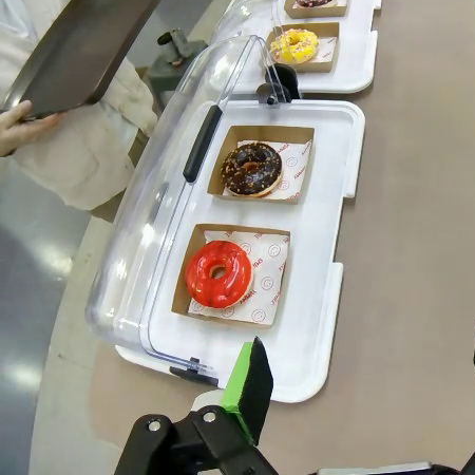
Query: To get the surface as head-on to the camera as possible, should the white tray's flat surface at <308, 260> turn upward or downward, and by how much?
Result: Turn it down by 21 degrees.
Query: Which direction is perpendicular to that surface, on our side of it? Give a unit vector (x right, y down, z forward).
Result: [-0.28, -0.42, -0.87]
